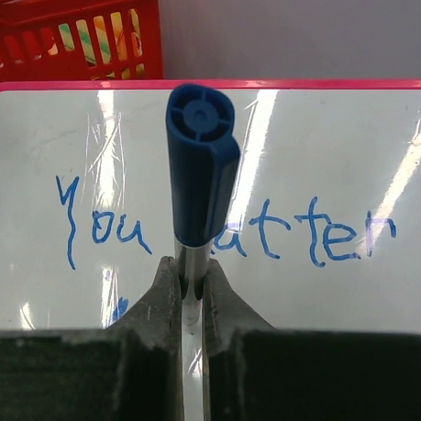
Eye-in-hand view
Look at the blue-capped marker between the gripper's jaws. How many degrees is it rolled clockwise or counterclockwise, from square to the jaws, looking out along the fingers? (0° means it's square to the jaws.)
Clockwise by 3°

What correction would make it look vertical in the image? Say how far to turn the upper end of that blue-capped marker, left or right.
Turn it left by 4°

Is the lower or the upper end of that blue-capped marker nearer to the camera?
The upper end

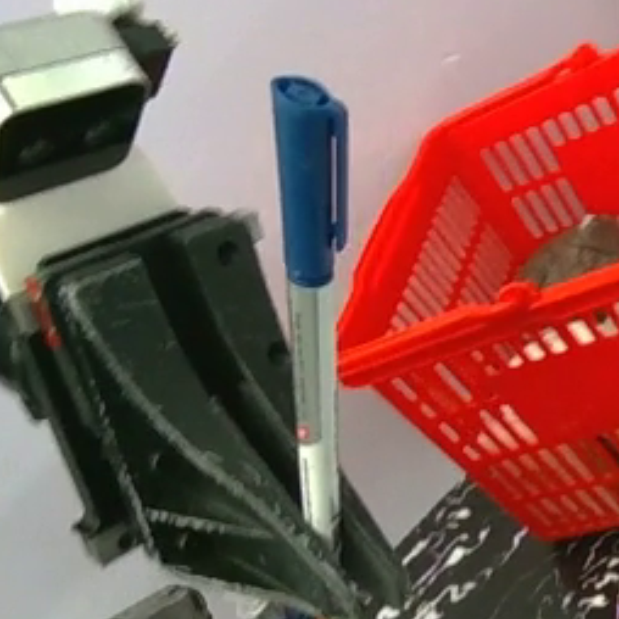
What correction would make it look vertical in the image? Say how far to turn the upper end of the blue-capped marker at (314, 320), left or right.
Turn it right by 2°

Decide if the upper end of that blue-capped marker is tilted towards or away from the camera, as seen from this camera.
Towards the camera

